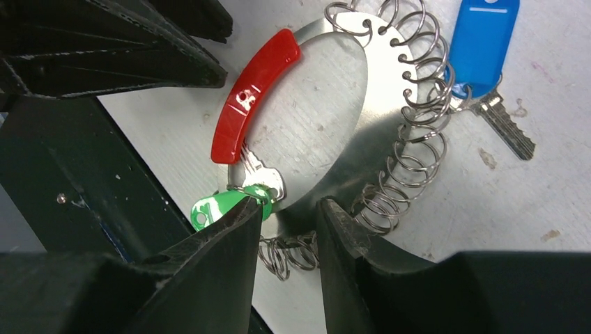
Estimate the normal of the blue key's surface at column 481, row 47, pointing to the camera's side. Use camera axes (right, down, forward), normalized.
[-0.35, 0.08, -0.93]

